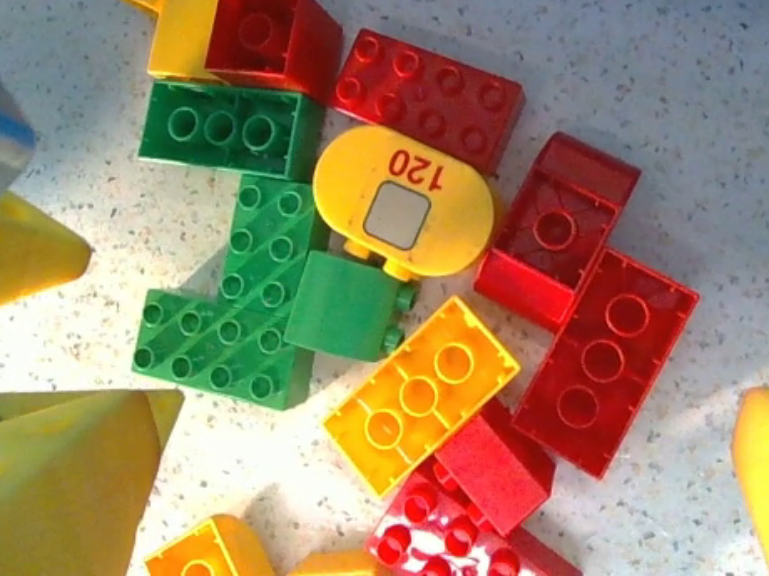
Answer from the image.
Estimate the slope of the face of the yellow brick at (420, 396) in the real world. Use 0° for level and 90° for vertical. 4 deg.
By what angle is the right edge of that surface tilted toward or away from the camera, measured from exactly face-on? Toward by 13 deg.
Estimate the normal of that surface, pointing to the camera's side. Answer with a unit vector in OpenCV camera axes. x=-0.28, y=-0.04, z=-0.96
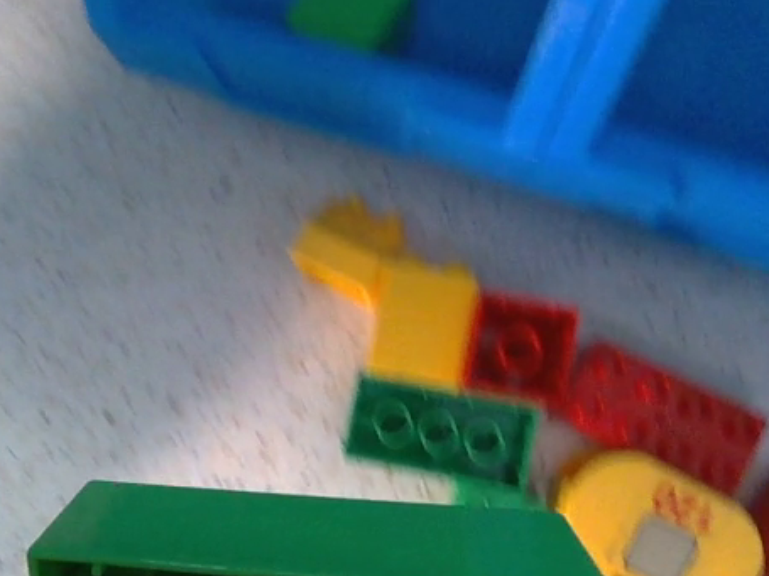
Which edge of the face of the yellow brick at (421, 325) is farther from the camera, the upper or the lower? Upper.
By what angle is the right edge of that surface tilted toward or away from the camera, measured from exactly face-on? 0 deg.
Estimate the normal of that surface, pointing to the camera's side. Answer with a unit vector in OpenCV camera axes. x=-0.06, y=-0.20, z=-0.98
